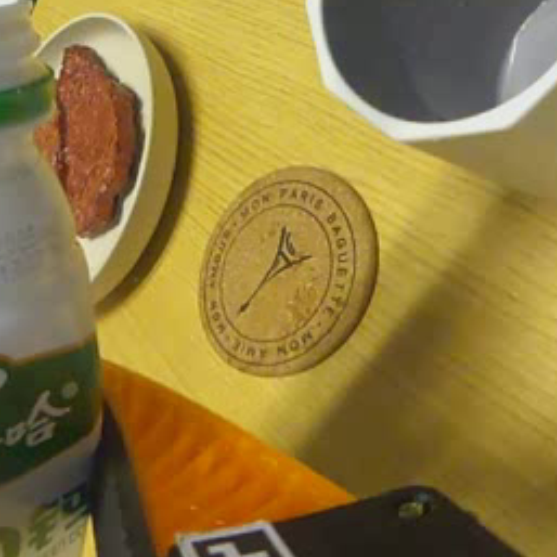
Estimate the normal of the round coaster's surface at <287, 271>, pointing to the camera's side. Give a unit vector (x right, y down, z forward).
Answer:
(-0.65, -0.14, -0.75)
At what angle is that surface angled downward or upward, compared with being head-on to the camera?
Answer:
11 degrees upward
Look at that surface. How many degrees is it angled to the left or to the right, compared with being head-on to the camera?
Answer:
41 degrees to the left
